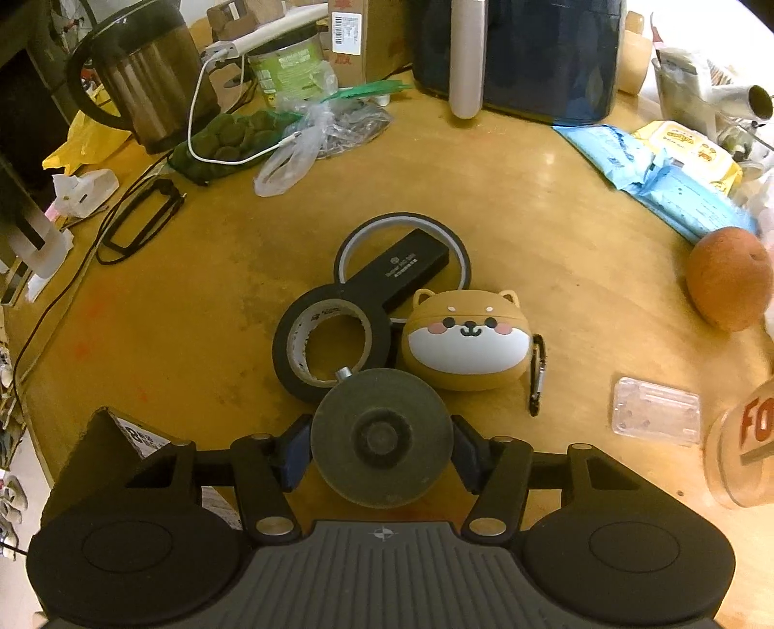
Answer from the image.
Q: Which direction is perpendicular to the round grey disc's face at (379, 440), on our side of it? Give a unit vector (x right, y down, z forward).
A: x=-0.10, y=-0.23, z=-0.97
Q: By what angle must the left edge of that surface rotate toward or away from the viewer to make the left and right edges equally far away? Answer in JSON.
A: {"turn": "toward", "degrees": 7}
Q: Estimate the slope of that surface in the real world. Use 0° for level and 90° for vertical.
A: 19°.
